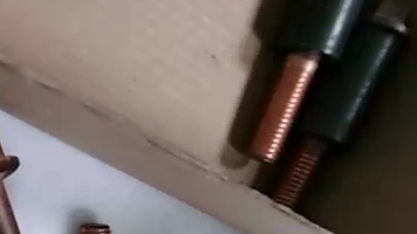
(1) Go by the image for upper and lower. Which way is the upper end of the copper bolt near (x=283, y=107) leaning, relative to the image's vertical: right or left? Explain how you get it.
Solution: Ends: upper (x=307, y=50); lower (x=260, y=160)
Result: right
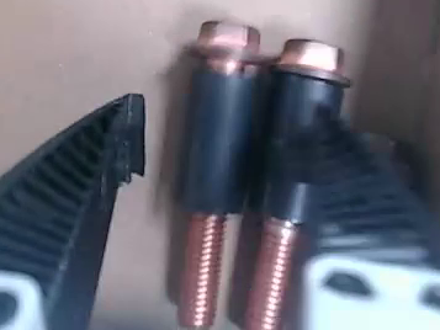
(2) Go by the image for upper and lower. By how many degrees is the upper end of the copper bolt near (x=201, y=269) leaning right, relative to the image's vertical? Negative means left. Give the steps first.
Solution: Ends: upper (x=208, y=213); lower (x=194, y=329)
Result: 7
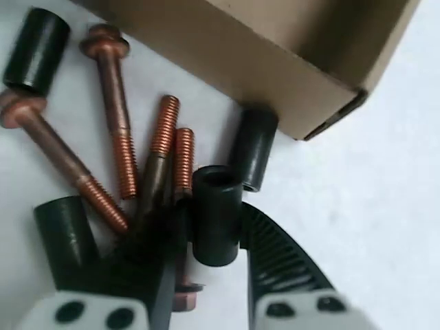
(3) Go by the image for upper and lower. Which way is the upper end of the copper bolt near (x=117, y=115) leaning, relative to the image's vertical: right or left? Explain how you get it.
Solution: Ends: upper (x=101, y=24); lower (x=131, y=198)
Result: left
